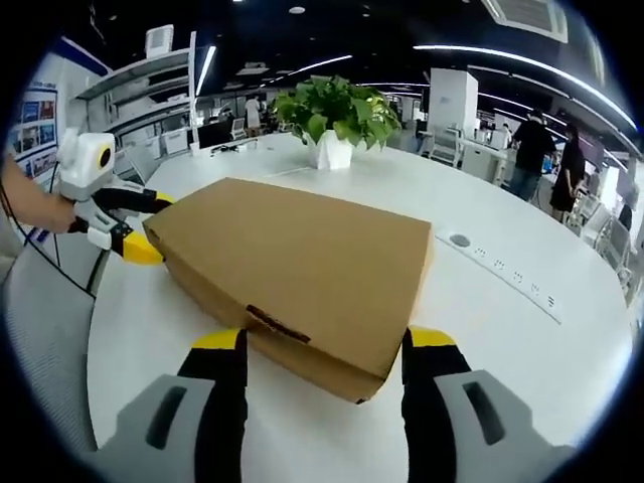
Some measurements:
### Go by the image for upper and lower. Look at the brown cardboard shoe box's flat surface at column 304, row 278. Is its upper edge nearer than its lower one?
No

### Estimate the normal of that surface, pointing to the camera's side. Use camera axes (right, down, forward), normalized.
x=-0.03, y=-0.81, z=-0.59

